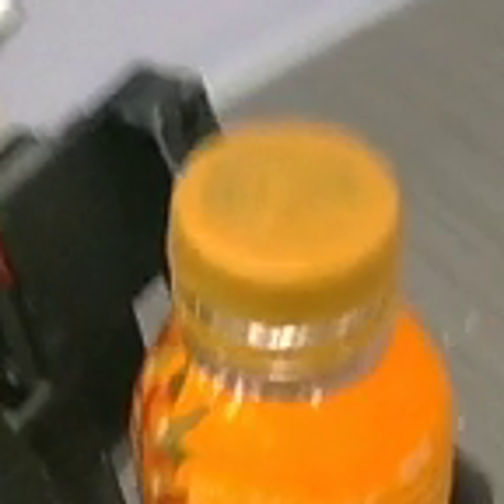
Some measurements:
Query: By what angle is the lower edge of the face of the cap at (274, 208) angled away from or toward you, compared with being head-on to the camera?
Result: 43 deg toward
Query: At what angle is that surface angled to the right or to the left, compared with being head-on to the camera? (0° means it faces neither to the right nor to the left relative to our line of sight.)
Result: 1 deg right
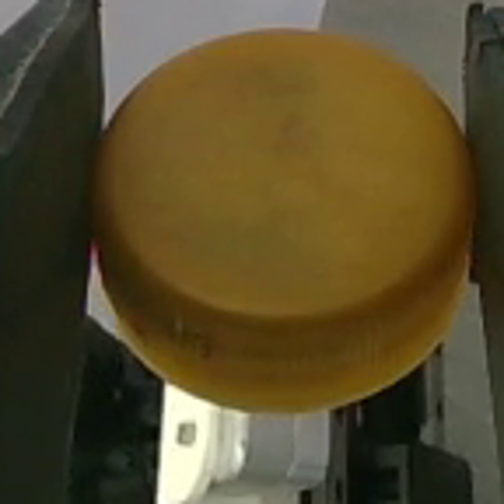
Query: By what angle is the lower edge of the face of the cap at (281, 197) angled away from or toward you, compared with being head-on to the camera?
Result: 34 deg toward
